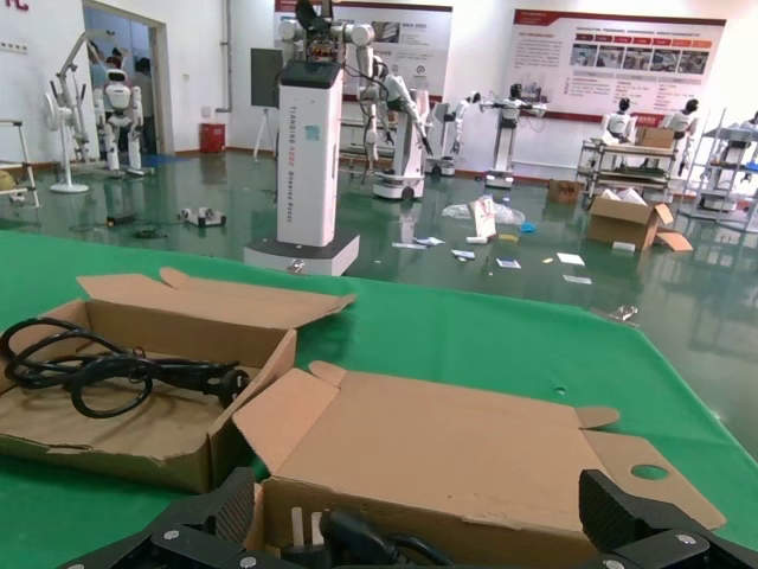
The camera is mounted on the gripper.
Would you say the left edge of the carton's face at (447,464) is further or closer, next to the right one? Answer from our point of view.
closer
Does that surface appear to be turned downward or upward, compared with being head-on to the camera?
up
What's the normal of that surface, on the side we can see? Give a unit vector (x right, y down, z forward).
(0.13, -0.98, -0.15)
